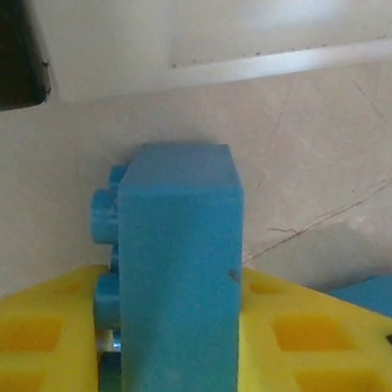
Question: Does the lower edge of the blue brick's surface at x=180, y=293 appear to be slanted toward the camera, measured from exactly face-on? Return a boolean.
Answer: false

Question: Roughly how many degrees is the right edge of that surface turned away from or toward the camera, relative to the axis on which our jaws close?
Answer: toward by 2°

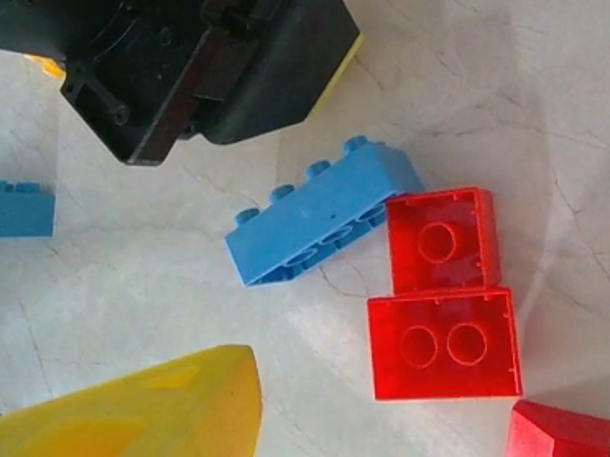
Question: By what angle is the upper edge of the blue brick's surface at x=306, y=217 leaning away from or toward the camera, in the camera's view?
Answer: away by 2°

